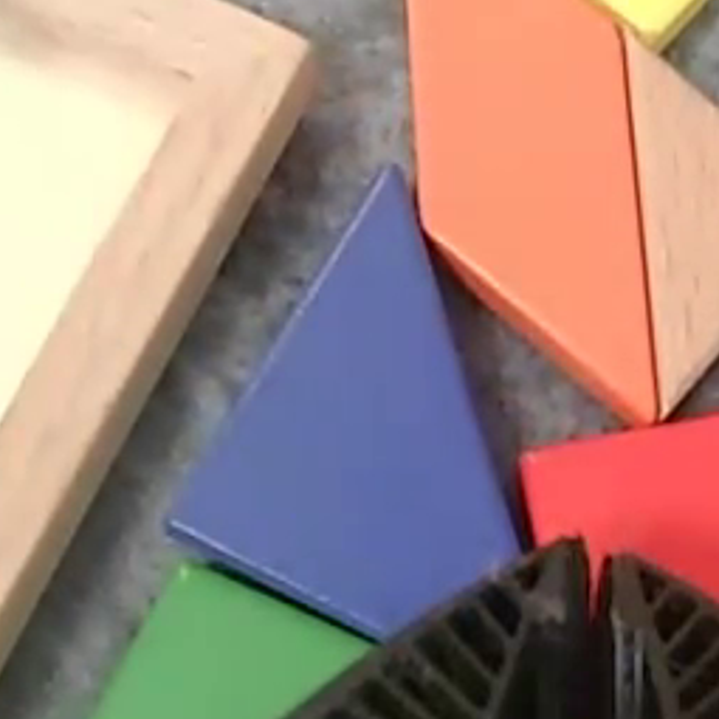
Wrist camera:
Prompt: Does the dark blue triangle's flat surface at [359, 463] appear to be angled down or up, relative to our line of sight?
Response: up

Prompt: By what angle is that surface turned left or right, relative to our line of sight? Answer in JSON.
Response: {"direction": "left", "degrees": 1}

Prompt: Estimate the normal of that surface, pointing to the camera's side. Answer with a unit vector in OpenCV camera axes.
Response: (-0.02, -0.25, -0.97)

